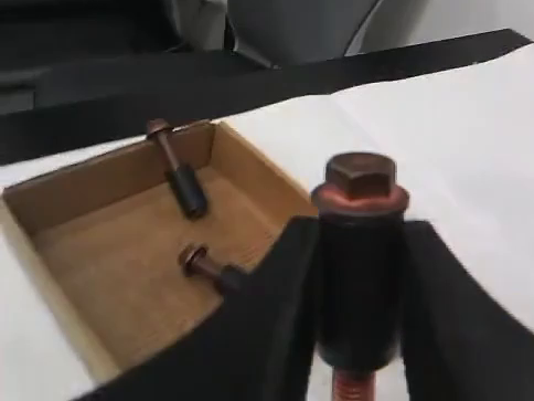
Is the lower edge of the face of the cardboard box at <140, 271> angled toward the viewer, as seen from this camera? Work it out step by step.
Normal (right, down, forward): (0.08, -0.74, -0.67)
Result: yes

